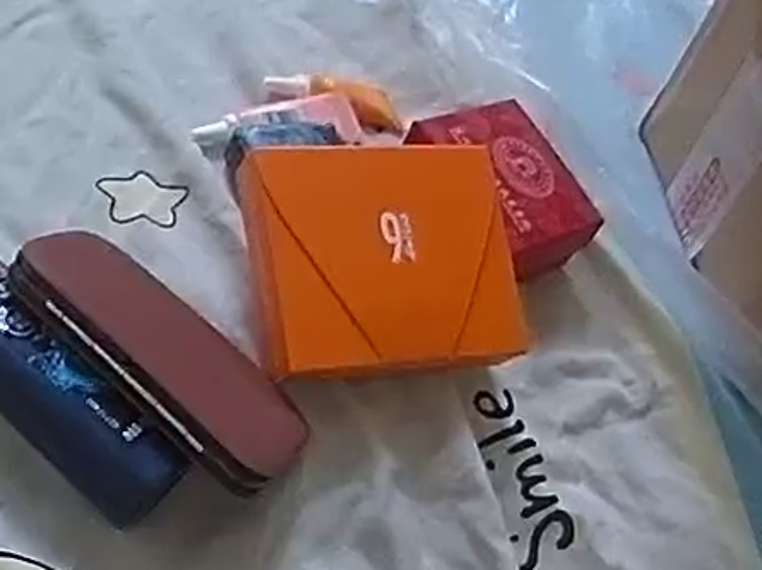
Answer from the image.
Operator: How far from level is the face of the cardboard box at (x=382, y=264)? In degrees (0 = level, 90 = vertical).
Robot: 19 degrees
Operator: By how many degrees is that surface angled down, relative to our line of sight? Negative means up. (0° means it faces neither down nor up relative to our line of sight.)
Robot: -18
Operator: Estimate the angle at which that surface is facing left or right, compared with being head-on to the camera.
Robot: 27 degrees right
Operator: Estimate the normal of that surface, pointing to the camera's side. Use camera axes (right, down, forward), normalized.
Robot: x=0.44, y=-0.26, z=-0.86
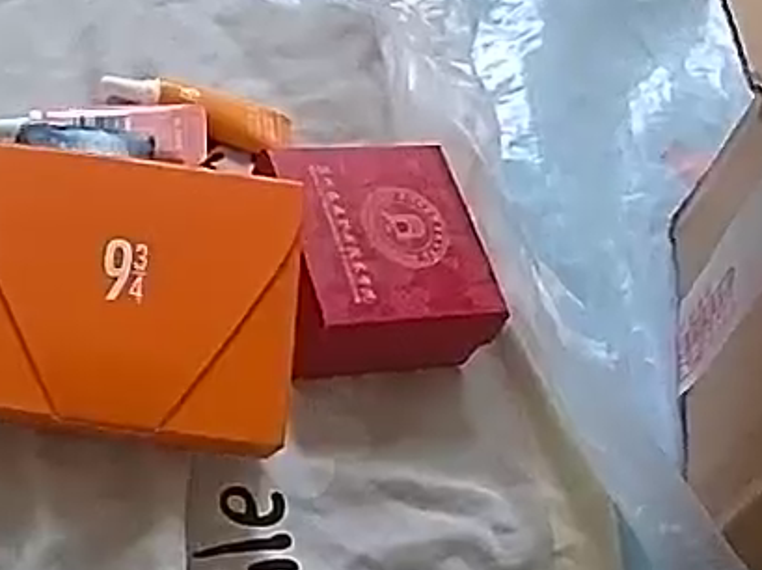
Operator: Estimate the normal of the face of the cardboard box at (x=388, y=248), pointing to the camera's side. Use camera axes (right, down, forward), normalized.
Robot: x=0.37, y=-0.54, z=-0.75
